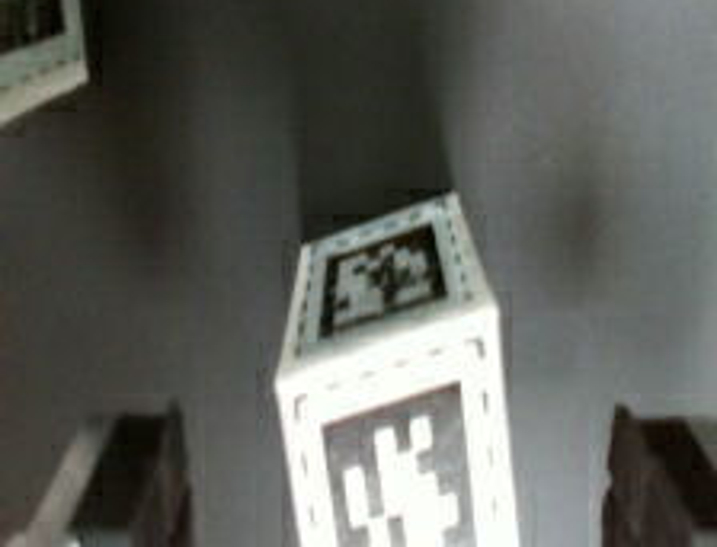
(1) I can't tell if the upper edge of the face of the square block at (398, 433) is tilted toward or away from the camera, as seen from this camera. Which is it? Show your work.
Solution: Normal (right, down, forward): x=-0.01, y=0.36, z=-0.93
Result: Toward
